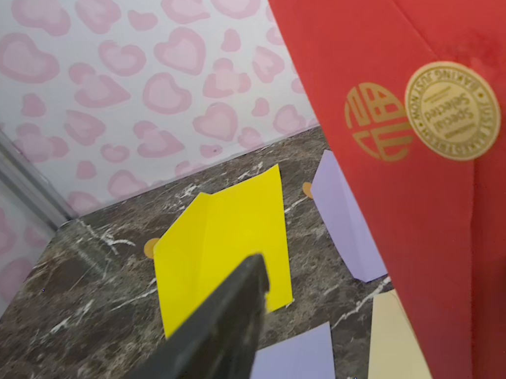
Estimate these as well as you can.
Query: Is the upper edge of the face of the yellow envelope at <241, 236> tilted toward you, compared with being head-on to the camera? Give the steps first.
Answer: Normal (right, down, forward): [-0.41, -0.67, -0.63]
Result: nope
